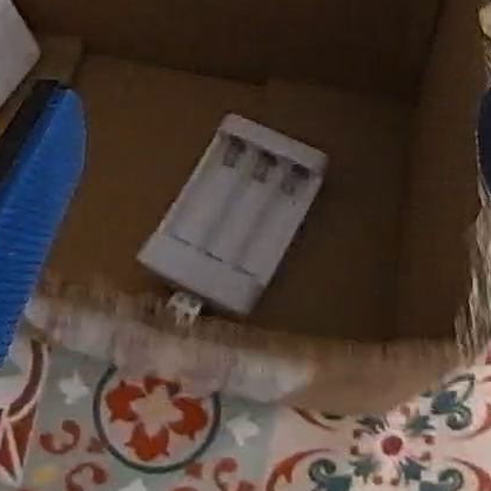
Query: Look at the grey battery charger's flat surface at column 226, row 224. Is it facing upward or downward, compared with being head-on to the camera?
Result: upward
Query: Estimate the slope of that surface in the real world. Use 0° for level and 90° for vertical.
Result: 5°
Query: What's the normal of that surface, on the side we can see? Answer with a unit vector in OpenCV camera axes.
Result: [-0.06, -0.18, -0.98]
